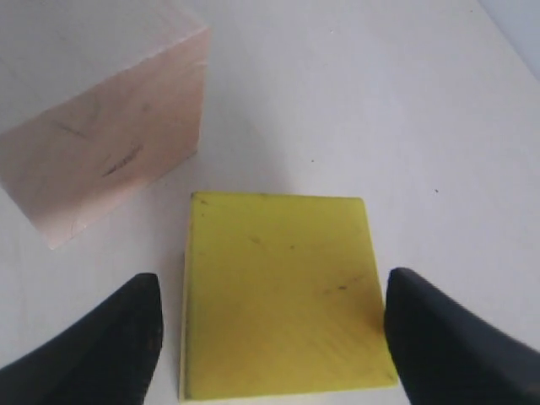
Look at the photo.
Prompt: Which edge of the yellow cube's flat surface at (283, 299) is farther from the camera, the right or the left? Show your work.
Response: Normal (right, down, forward): x=0.19, y=-0.44, z=-0.88
Result: right

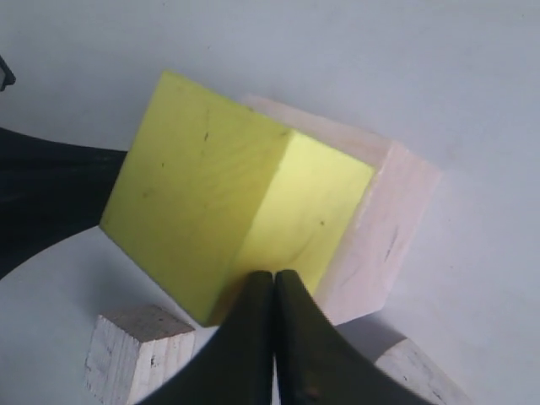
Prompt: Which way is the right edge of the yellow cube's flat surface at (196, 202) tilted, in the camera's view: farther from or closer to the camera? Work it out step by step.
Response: Normal (right, down, forward): x=-0.58, y=-0.12, z=-0.81
Result: closer

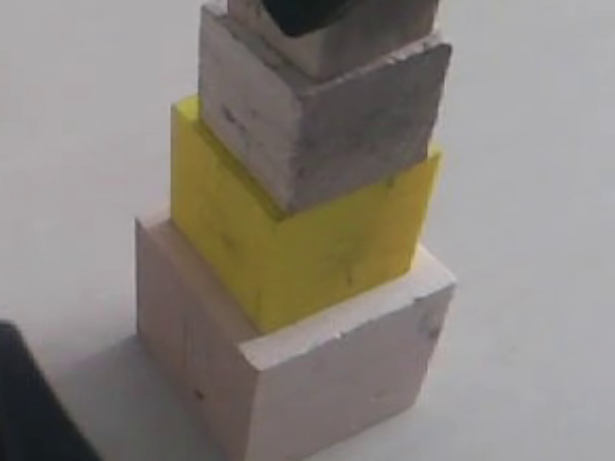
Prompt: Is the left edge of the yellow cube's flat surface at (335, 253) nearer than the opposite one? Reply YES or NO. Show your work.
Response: Normal (right, down, forward): x=0.55, y=0.67, z=-0.49
Result: YES

